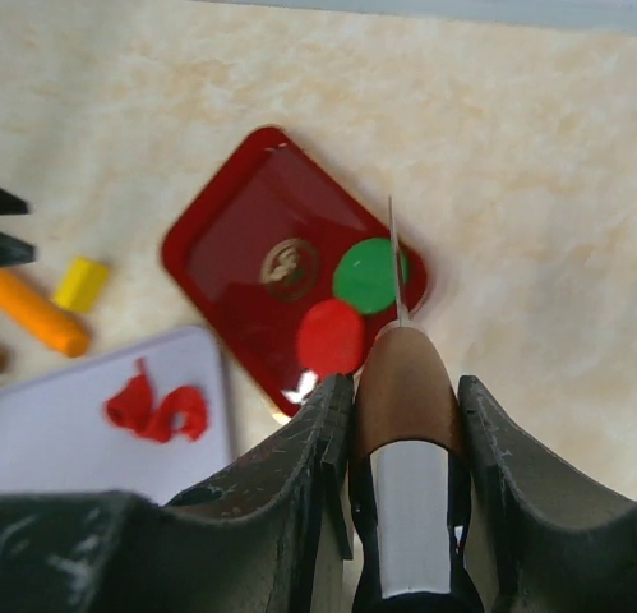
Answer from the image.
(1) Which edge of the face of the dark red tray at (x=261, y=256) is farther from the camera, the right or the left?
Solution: left
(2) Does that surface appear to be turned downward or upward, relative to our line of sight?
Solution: up
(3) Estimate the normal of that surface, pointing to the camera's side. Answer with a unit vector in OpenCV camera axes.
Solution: x=-0.50, y=-0.23, z=-0.84
